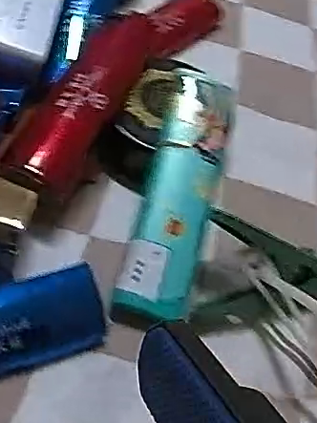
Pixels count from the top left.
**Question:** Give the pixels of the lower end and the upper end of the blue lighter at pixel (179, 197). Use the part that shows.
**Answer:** (143, 319) and (206, 73)

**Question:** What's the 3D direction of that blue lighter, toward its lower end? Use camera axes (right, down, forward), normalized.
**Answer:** (-0.25, 0.89, -0.39)

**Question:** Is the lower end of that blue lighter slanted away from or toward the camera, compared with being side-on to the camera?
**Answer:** Toward.

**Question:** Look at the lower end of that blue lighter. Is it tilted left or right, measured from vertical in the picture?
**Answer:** Left.

